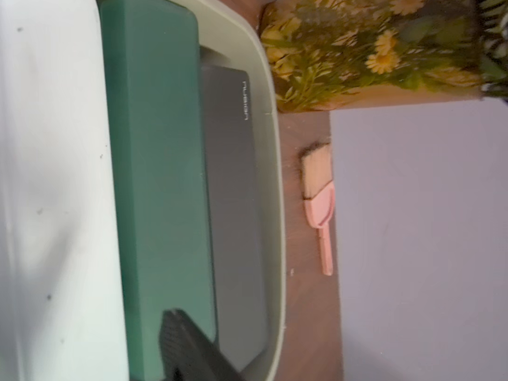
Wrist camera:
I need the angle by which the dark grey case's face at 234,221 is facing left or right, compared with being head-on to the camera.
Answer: right by 64 degrees
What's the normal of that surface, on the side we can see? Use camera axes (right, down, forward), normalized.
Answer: [0.91, 0.04, -0.40]
